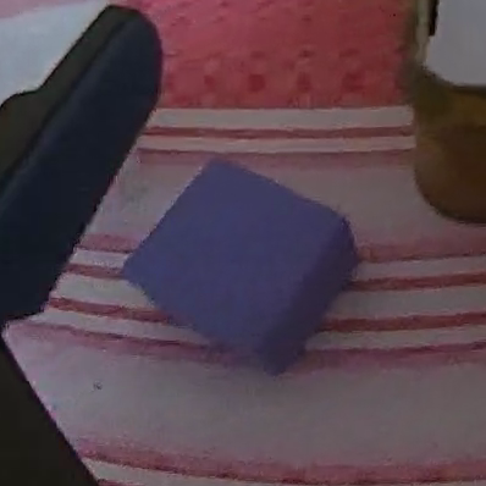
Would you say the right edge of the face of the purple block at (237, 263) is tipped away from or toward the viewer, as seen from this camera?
Toward.
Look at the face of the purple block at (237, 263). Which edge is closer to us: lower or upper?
Lower.
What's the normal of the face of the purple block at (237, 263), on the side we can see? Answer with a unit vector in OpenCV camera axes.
[-0.23, -0.45, -0.87]
